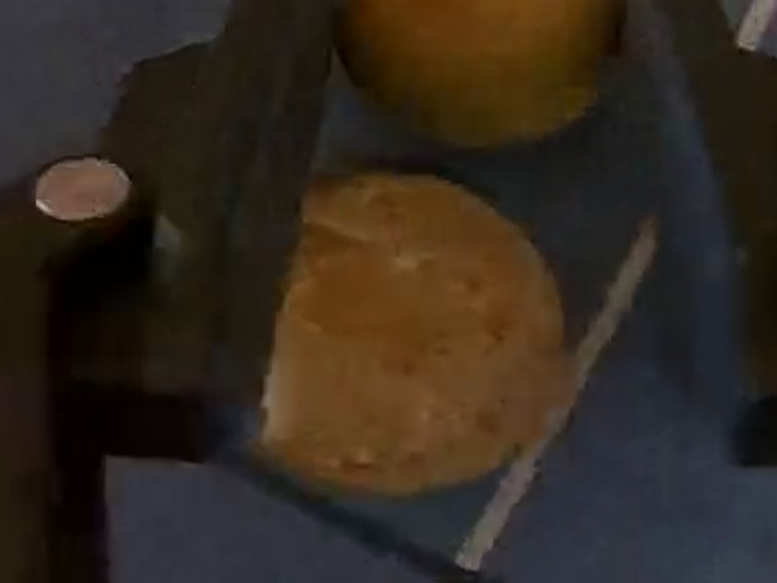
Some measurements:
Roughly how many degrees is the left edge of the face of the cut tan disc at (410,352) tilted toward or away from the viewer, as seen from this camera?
2° away

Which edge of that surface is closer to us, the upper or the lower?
upper

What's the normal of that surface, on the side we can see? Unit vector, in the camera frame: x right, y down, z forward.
[-0.04, 0.14, -0.99]

